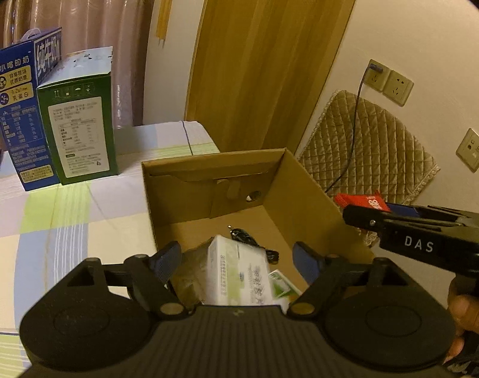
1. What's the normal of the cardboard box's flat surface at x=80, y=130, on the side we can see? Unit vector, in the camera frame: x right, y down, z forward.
x=0.45, y=0.69, z=-0.57
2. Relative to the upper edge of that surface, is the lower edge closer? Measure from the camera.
No.
